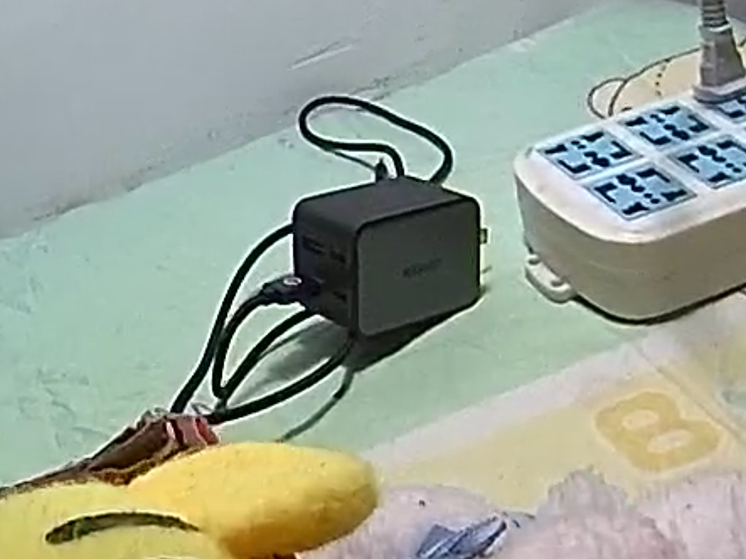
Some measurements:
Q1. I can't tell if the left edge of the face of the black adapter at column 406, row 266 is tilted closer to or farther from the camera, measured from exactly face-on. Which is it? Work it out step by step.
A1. Normal (right, down, forward): (0.65, 0.22, -0.73)
Result: closer

